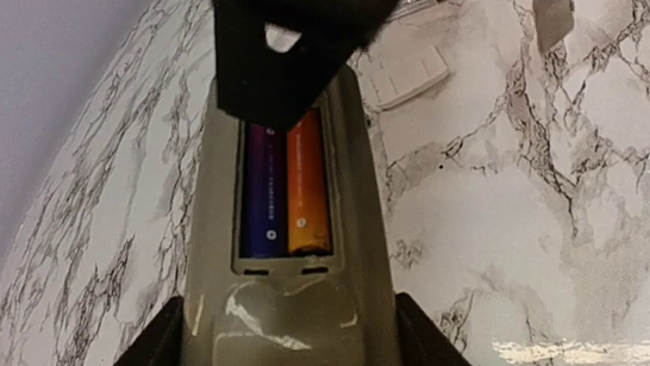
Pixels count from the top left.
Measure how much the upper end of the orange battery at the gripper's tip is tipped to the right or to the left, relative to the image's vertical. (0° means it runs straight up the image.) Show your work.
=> Ends: upper (x=302, y=109); lower (x=310, y=255)
Result: 3° left
